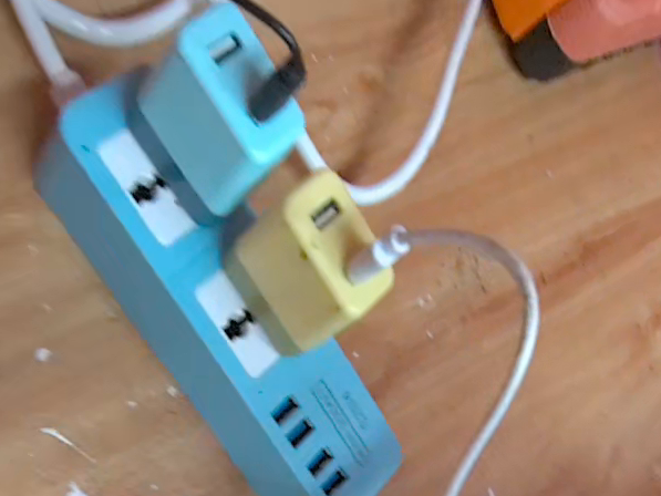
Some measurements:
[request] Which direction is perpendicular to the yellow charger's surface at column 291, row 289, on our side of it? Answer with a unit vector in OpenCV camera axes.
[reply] [-0.58, 0.45, -0.68]
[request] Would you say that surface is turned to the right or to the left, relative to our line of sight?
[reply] To the left
